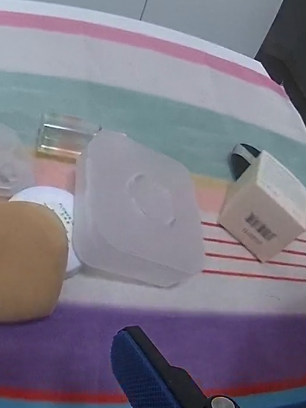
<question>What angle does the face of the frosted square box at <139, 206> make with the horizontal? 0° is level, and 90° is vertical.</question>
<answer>9°</answer>
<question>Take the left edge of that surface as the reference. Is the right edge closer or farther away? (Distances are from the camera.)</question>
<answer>farther away</answer>
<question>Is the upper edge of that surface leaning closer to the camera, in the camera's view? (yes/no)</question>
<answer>no</answer>
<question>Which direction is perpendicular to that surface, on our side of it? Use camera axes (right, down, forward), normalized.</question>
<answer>[0.55, -0.49, -0.68]</answer>
